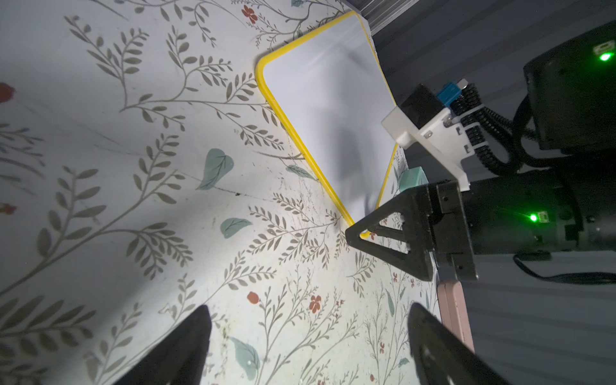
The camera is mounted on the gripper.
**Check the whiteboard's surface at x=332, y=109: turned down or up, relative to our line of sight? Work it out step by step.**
Normal (right, down, forward): (0.71, -0.18, -0.68)
Result: up

